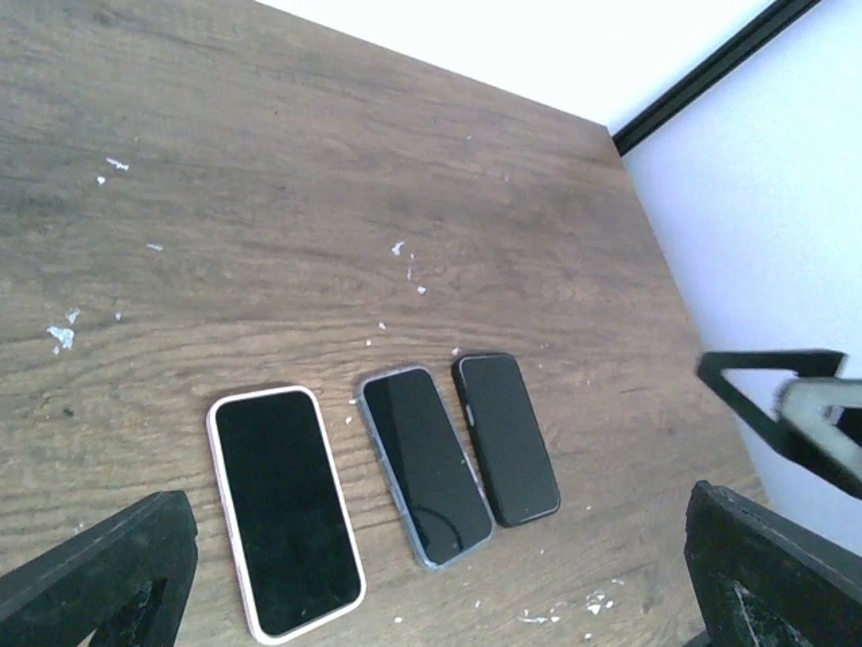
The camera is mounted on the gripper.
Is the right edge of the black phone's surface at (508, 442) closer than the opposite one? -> no
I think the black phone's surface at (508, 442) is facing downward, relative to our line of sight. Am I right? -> no
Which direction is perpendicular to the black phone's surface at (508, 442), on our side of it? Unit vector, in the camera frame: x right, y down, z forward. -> x=0.54, y=-0.42, z=-0.73
